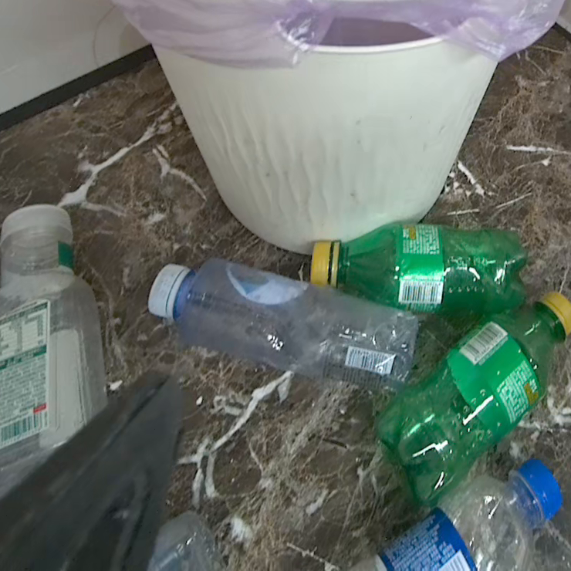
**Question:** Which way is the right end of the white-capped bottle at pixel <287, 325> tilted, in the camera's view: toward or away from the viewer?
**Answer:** Toward the viewer

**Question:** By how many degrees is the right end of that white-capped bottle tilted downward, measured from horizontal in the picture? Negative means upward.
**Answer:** 16

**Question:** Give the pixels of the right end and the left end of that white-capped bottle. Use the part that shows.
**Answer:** <413, 361> and <151, 287>

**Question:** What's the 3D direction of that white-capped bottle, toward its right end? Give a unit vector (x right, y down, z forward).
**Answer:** (0.94, 0.29, -0.16)

